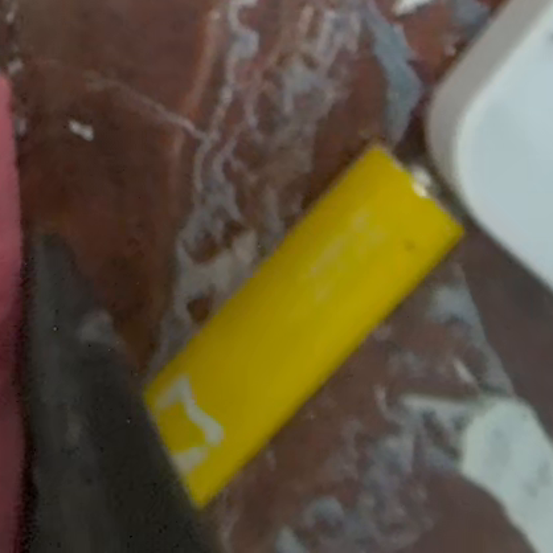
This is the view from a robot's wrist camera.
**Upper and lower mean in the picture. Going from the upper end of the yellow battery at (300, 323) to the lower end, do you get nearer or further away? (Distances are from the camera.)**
further away

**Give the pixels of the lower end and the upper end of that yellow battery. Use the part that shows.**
(170, 467) and (426, 184)

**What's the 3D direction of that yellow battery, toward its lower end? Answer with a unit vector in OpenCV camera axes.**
(-0.70, 0.70, 0.15)

